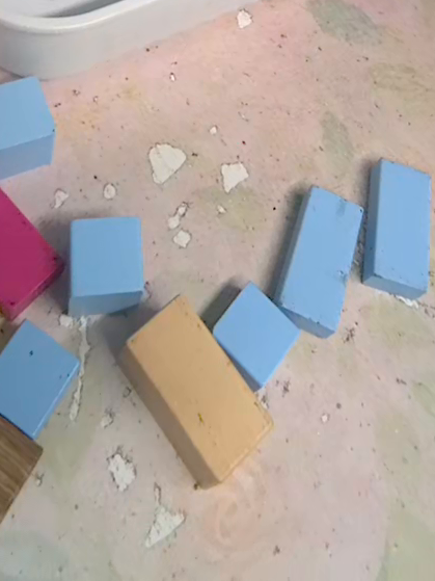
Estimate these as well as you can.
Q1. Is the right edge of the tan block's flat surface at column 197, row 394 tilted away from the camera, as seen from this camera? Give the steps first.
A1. Normal (right, down, forward): [0.22, -0.29, -0.93]
Result: Yes

